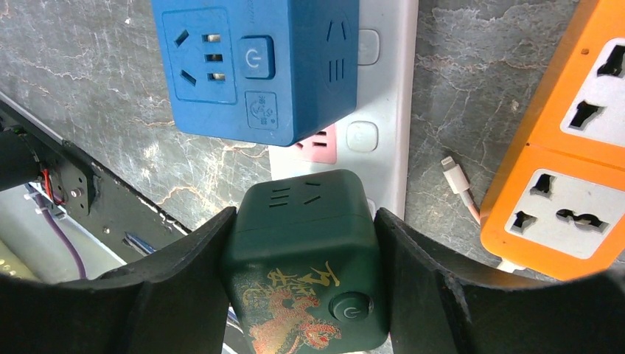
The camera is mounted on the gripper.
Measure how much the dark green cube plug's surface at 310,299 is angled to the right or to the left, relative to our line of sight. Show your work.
Normal (right, down, forward): (0.00, 0.37, -0.93)
Result: 0 deg
